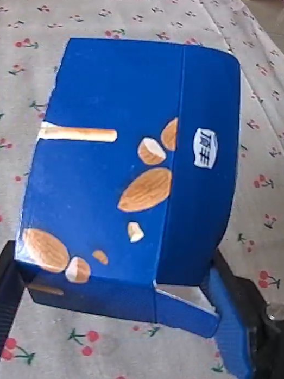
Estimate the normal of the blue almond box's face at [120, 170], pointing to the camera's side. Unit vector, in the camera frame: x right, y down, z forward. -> (-0.08, -0.31, -0.95)
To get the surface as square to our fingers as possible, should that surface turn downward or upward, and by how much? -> Turn it downward by 38 degrees
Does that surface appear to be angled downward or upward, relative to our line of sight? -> Upward
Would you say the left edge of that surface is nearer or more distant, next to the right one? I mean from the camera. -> More distant
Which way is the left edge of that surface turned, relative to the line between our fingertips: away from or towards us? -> Away from us
